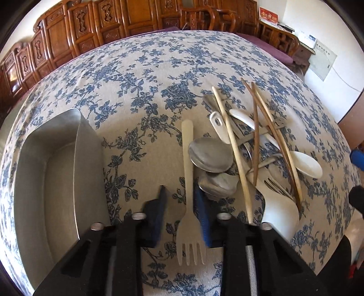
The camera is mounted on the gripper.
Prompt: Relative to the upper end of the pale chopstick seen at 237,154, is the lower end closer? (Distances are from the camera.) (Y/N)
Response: Y

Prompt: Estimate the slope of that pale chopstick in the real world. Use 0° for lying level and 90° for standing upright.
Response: 1 degree

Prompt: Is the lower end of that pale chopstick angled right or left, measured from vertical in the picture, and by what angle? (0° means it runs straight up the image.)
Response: 15 degrees right

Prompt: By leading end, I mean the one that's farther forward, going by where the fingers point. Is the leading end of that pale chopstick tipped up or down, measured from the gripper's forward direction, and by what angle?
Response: 49 degrees up

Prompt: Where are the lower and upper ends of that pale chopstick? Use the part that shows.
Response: 251,224 and 213,86

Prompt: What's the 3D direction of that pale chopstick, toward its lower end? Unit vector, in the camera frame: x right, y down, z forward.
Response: x=0.09, y=0.87, z=-0.48

